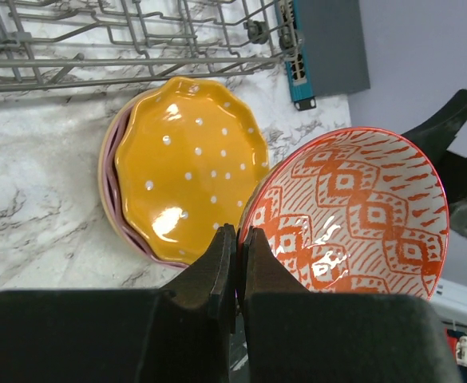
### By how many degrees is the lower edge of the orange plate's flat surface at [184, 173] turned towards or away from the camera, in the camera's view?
Towards by 3 degrees.

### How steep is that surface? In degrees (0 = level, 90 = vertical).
4 degrees.

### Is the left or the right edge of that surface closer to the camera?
Left.

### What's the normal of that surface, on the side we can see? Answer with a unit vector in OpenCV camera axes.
x=0.67, y=0.00, z=-0.74

